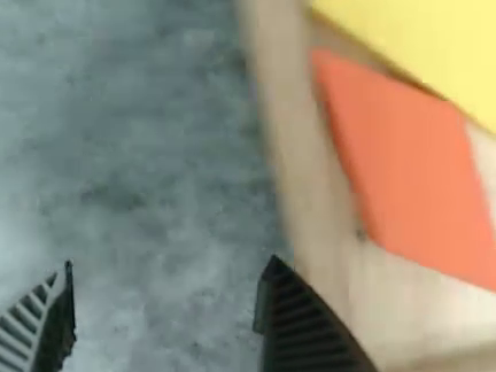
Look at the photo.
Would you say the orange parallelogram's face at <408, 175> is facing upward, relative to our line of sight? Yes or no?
no
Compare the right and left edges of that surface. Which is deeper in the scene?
right
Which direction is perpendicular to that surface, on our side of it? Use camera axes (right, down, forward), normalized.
(0.23, 0.22, -0.95)
